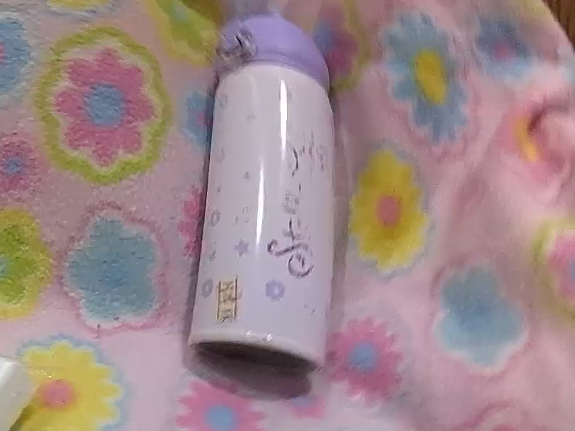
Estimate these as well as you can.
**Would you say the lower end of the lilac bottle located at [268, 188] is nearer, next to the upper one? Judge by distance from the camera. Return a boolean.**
true

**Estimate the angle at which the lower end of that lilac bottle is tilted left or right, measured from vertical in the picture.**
left by 2 degrees

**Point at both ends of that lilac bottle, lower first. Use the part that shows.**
[251, 368] and [266, 13]

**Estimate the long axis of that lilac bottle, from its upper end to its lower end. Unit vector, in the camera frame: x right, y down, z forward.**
[-0.08, 0.89, -0.45]

